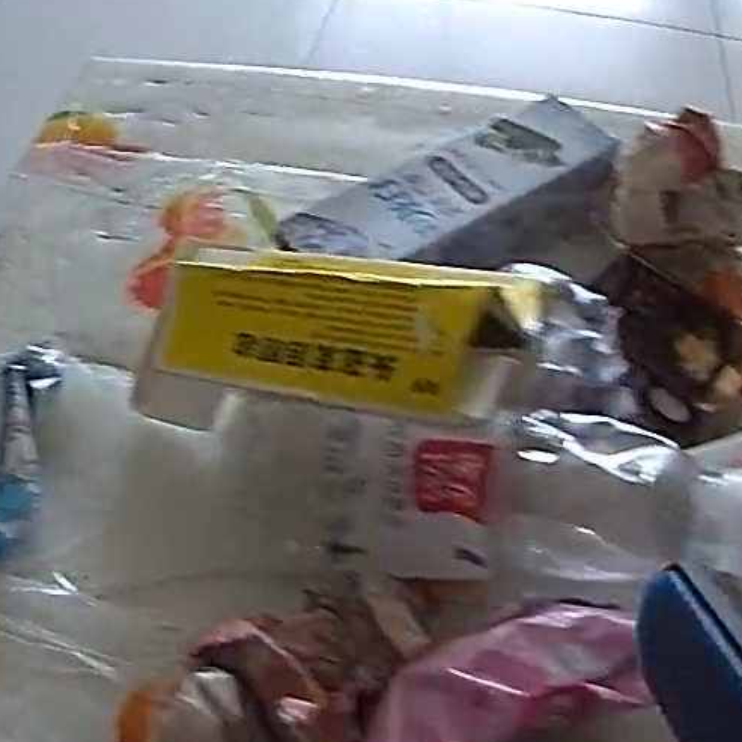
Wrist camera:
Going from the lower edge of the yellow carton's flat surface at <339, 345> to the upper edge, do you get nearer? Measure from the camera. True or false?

false

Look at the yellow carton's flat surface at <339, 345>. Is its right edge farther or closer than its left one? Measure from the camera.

closer

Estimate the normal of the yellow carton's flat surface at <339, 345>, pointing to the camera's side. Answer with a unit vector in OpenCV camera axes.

x=-0.42, y=-0.18, z=-0.89

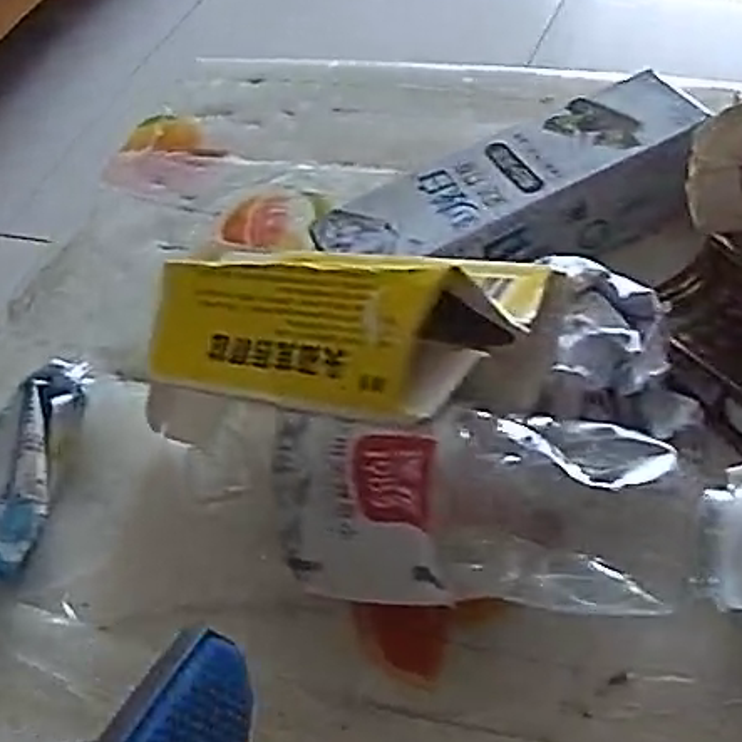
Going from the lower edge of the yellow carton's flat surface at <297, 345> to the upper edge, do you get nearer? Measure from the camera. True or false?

false

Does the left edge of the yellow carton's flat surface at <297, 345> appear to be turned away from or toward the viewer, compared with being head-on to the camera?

away

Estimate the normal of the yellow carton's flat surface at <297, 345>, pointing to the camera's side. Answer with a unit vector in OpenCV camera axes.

x=-0.64, y=-0.23, z=-0.73

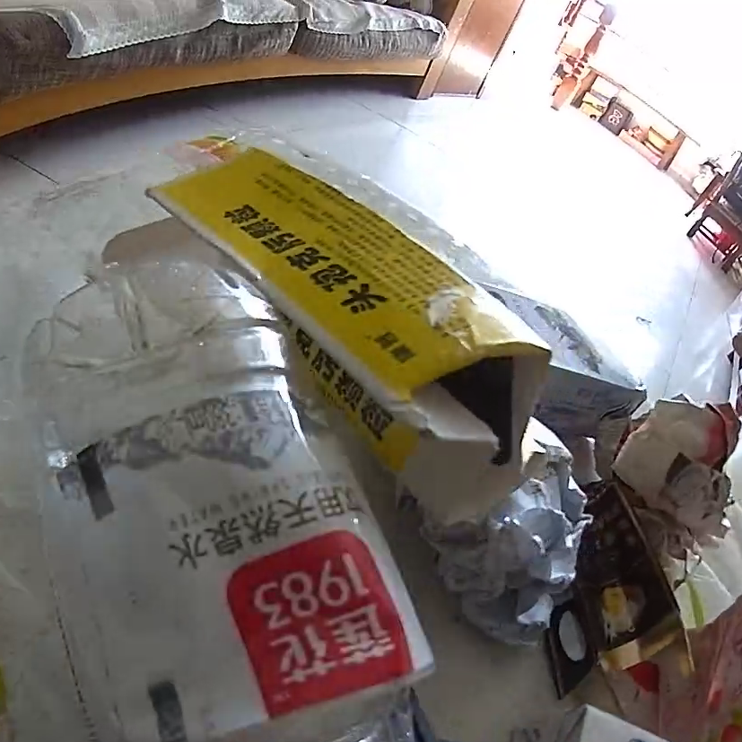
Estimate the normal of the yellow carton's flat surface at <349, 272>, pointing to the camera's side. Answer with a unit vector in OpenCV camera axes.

x=0.05, y=-0.68, z=-0.73

